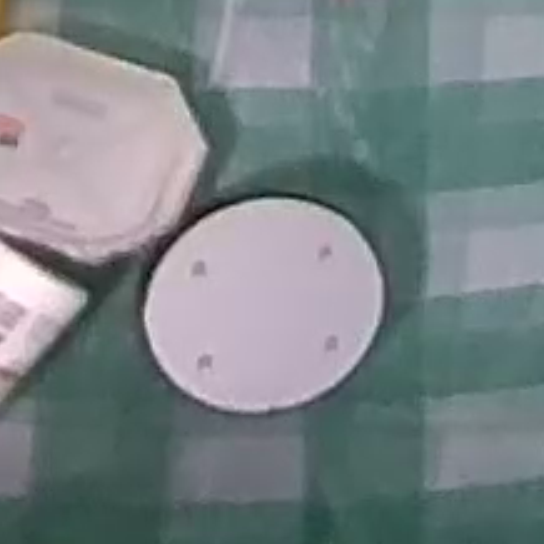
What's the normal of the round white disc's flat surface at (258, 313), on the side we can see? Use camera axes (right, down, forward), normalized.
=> [0.20, 0.13, -0.97]
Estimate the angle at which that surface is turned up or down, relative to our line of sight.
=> 10° down.
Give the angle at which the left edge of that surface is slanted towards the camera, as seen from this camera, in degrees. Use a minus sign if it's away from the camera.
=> 11
